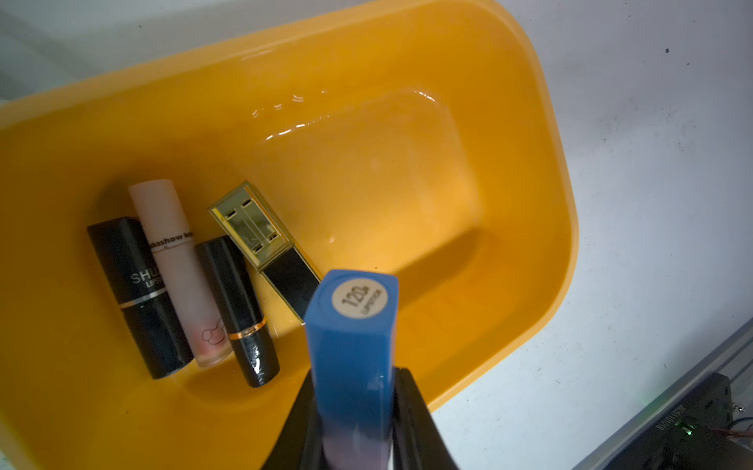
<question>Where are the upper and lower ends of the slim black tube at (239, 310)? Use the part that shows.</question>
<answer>(215, 238) and (265, 384)</answer>
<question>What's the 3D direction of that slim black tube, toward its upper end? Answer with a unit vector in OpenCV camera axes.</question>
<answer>(-0.25, -0.95, -0.17)</answer>
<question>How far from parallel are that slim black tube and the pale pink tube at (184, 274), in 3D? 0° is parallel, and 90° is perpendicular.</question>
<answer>1 degree</answer>
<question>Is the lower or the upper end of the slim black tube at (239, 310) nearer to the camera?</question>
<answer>upper</answer>
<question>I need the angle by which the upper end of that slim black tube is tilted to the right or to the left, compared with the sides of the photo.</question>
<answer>left by 19 degrees</answer>
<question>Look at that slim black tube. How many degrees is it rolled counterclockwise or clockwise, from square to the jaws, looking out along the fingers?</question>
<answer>CCW by 15 degrees</answer>
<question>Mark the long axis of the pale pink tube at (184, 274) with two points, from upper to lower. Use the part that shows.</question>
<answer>(150, 181) and (217, 363)</answer>
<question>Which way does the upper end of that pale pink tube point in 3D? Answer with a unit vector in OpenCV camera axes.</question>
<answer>(-0.25, -0.95, -0.18)</answer>
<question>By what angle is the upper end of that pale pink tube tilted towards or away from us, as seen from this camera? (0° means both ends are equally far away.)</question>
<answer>towards by 7 degrees</answer>
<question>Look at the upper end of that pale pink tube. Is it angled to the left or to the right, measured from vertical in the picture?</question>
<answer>left</answer>
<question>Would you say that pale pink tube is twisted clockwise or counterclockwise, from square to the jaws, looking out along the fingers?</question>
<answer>CCW</answer>
